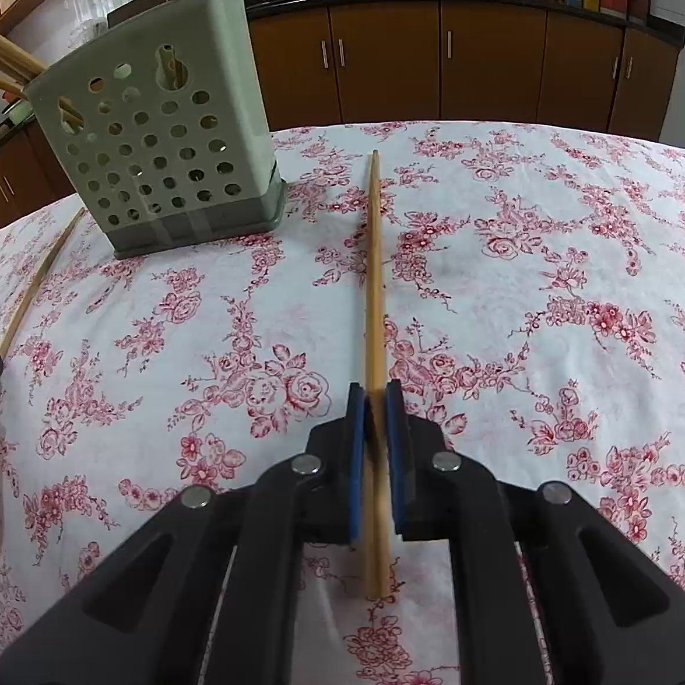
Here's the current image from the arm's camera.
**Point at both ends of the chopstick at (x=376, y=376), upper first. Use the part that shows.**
(x=373, y=150) and (x=378, y=598)

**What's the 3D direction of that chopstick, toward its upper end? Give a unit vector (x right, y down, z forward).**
(0.04, -0.83, 0.55)

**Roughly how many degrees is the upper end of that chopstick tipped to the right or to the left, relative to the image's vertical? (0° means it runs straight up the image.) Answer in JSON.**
{"direction": "left", "degrees": 1}

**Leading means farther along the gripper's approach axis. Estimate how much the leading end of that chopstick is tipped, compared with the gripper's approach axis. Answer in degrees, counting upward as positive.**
36

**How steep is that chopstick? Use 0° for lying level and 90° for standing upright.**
1°.

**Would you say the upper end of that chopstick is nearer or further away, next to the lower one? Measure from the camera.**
Further away.

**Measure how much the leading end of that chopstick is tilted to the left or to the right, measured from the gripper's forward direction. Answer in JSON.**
{"direction": "left", "degrees": 1}

